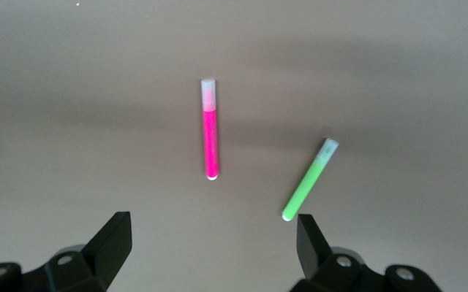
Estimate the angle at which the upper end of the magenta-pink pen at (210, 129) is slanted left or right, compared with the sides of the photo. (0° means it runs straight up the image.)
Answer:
3° left
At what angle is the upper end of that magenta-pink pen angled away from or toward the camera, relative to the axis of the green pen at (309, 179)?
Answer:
1° away from the camera
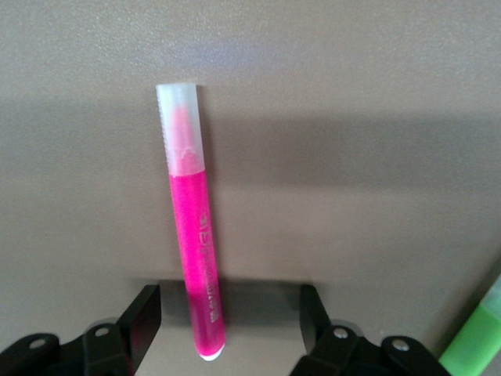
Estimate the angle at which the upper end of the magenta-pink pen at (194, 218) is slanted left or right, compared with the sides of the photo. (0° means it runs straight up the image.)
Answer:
7° left
